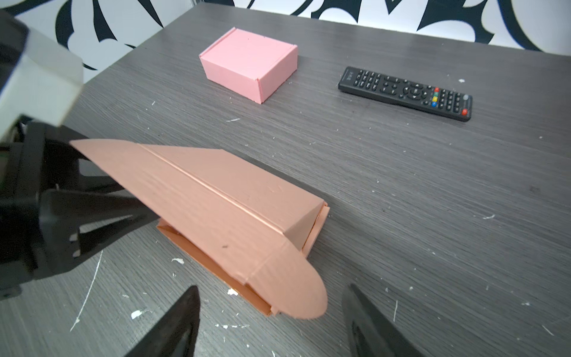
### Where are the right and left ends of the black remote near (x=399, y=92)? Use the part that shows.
(x=475, y=111) and (x=340, y=77)

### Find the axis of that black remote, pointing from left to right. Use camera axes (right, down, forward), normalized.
x=0.90, y=0.37, z=-0.24

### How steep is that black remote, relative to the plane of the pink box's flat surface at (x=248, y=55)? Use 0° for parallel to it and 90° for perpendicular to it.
4 degrees

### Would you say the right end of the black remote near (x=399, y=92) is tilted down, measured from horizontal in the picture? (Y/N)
Y

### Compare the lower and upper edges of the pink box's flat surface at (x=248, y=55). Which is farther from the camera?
the upper edge

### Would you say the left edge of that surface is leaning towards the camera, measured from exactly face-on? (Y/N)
N

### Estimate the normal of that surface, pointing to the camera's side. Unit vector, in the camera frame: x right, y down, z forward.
x=-0.10, y=-0.50, z=-0.86

